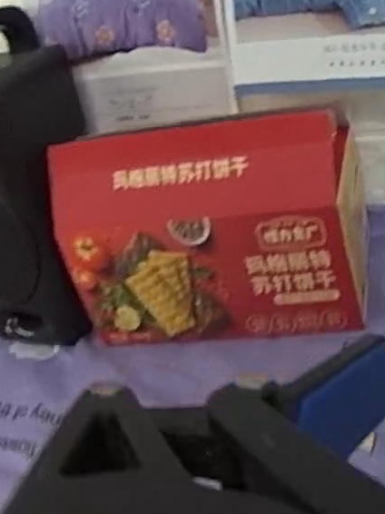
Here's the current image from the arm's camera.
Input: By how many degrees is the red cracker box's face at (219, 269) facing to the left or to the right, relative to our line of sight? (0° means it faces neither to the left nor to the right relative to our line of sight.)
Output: 17 degrees to the left
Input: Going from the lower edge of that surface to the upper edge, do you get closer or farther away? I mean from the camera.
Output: Closer
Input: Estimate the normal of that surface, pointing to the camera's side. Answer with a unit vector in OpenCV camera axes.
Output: (-0.27, 0.57, -0.78)
